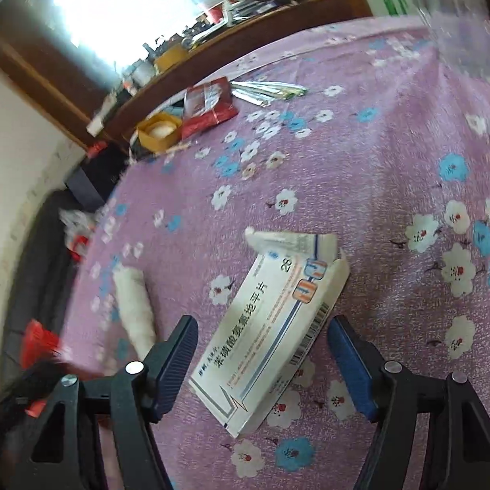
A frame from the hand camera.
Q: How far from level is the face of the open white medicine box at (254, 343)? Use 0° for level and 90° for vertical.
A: 1 degree
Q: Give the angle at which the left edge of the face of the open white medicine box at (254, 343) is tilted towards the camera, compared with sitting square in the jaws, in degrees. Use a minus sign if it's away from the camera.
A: -29
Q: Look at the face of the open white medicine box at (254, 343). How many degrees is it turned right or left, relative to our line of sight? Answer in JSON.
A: {"direction": "left", "degrees": 30}
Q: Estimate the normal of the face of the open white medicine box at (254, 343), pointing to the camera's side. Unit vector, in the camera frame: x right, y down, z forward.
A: (-0.53, -0.44, -0.73)
